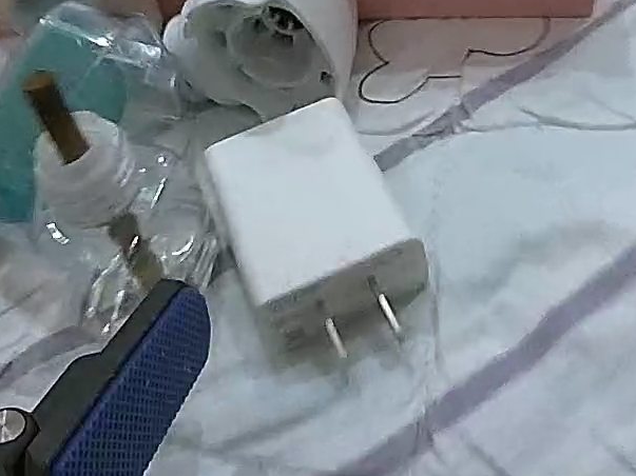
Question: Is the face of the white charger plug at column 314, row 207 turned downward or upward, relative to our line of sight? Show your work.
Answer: Normal (right, down, forward): (-0.23, -0.54, -0.81)
Result: up

